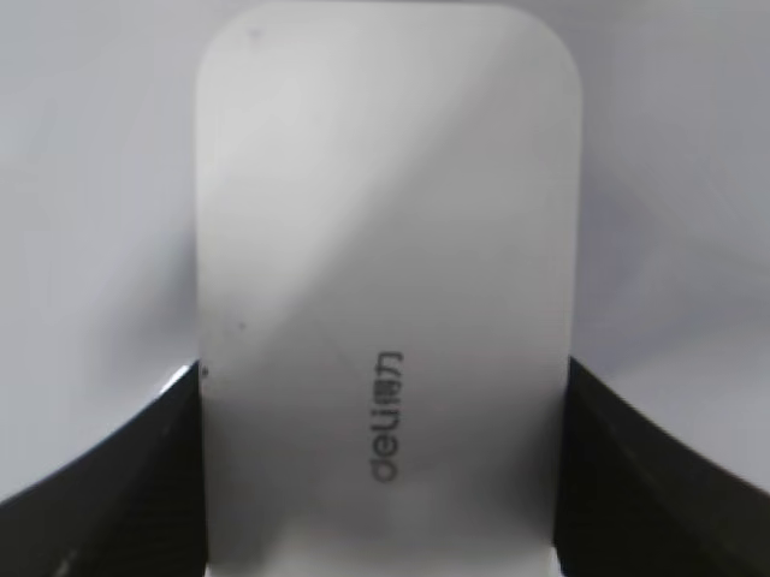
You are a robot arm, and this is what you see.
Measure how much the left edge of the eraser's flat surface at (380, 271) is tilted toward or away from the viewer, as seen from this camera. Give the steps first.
Normal (right, down, forward): x=-0.01, y=0.12, z=-0.99
Result: Away by 1°
